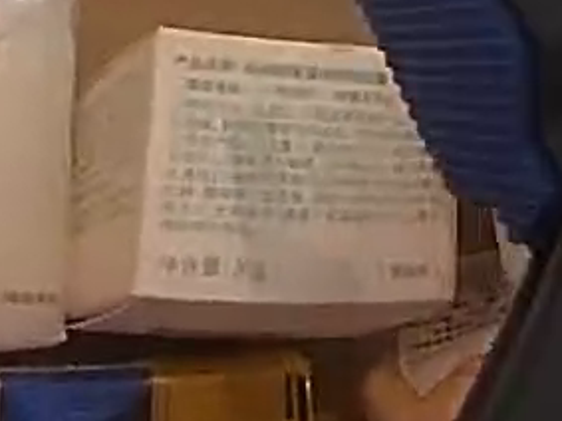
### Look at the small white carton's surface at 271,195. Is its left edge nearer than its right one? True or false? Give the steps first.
Normal (right, down, forward): (0.42, -0.15, -0.89)
Result: true

